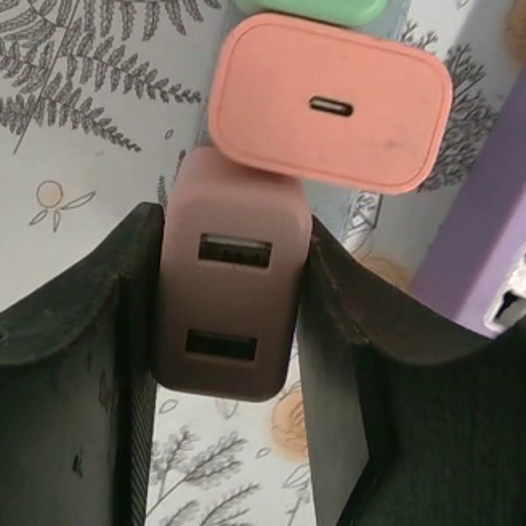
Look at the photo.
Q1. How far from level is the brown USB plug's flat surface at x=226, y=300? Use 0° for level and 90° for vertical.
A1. 5 degrees

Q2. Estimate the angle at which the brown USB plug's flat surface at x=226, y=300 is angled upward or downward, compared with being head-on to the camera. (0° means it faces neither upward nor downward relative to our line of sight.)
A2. downward by 24 degrees

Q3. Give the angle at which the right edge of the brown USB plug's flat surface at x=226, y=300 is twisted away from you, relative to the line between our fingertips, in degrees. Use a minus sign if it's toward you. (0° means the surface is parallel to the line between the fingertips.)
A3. -1

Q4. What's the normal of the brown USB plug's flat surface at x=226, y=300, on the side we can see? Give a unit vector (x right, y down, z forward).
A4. [0.03, 0.35, -0.93]

